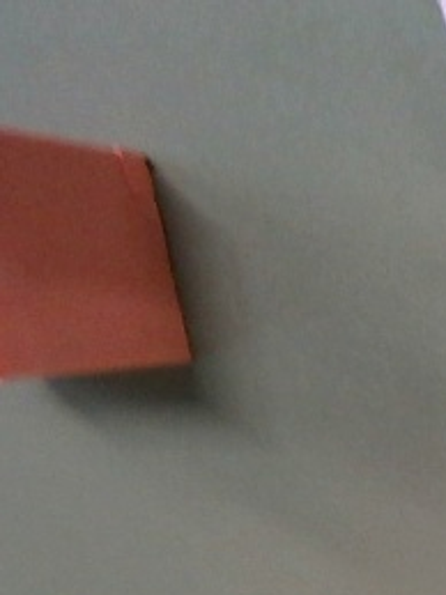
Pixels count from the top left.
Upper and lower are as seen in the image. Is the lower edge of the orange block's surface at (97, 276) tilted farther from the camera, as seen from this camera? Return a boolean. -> False
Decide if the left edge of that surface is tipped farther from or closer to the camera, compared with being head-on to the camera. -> Closer.
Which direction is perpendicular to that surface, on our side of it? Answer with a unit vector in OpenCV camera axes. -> (0.75, -0.11, -0.66)
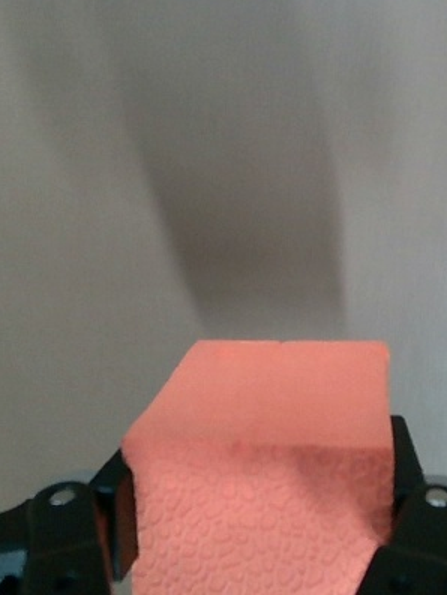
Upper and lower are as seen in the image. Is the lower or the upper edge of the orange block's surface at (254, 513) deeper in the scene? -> Lower.
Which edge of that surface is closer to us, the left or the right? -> Right.
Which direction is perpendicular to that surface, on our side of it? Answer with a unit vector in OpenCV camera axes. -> (-0.21, 0.17, -0.96)
